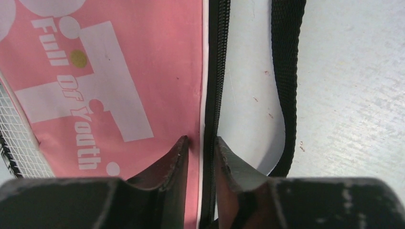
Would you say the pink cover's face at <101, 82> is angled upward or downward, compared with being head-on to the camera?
Downward.
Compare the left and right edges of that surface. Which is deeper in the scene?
The left edge.
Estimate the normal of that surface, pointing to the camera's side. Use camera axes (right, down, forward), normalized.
(-0.17, 0.42, -0.89)
